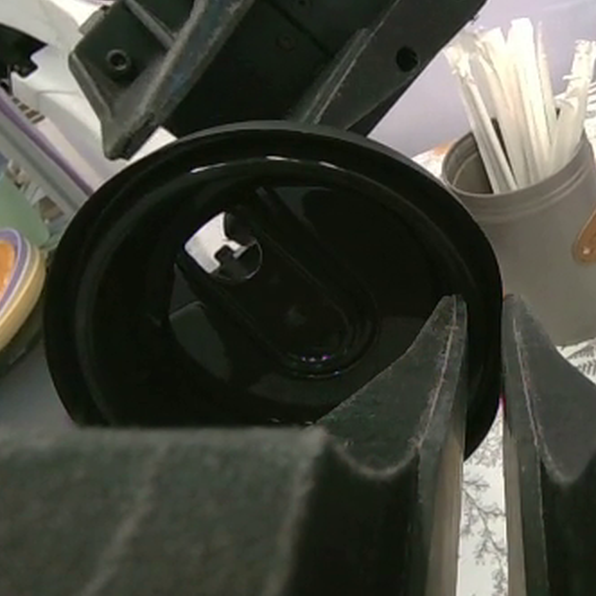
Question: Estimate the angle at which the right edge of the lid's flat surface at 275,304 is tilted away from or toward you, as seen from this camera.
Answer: Toward me by 16 degrees.

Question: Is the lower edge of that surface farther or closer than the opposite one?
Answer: Farther.

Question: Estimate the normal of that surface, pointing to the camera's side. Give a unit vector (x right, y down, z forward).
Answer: [-0.22, 0.37, -0.90]

